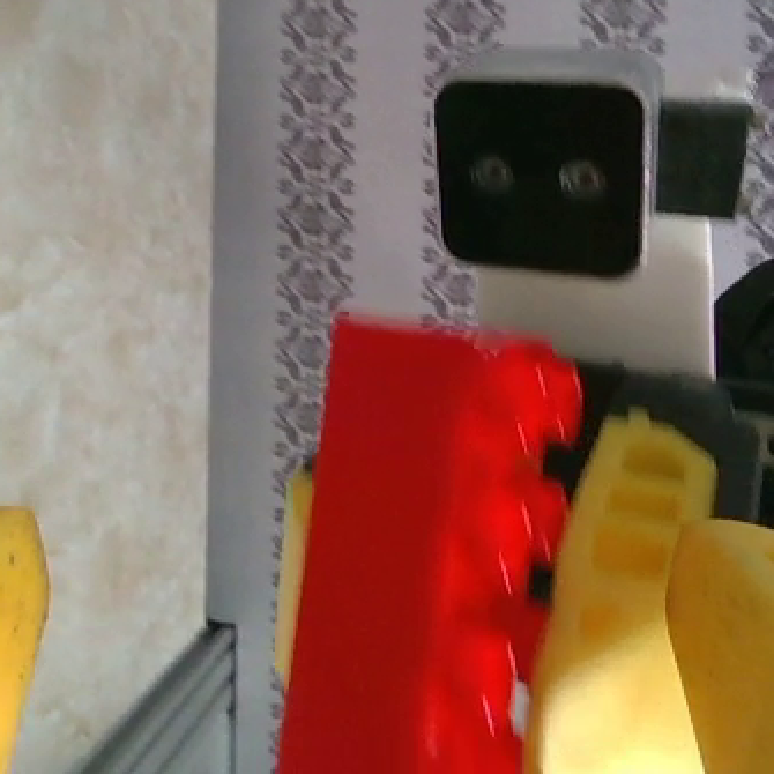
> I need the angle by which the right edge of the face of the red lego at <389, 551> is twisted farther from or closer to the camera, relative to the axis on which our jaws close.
closer by 24°
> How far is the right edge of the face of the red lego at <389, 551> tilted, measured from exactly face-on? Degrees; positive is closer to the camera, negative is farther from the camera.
22
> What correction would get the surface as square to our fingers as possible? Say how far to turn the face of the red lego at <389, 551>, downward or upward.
turn it down by 35°
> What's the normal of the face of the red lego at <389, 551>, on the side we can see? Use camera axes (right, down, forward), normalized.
(-0.37, 0.01, -0.93)
